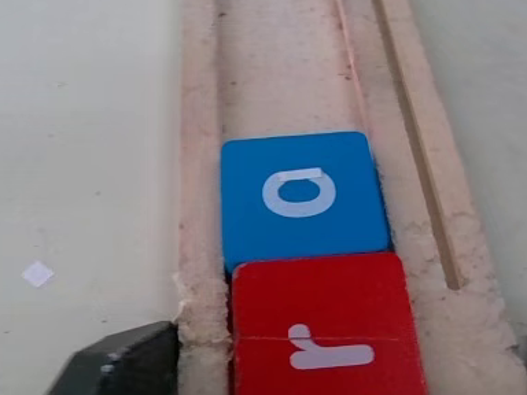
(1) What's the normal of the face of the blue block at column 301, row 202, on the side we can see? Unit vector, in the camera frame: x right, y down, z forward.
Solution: (-0.10, -0.63, -0.77)
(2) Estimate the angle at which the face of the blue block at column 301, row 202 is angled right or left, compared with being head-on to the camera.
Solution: 3 degrees left
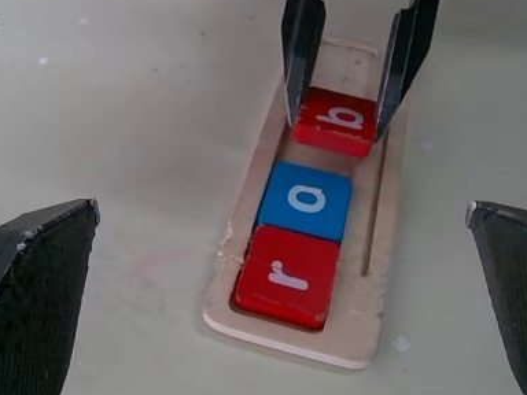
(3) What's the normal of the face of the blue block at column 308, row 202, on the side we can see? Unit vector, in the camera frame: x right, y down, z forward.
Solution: (0.07, -0.59, -0.80)
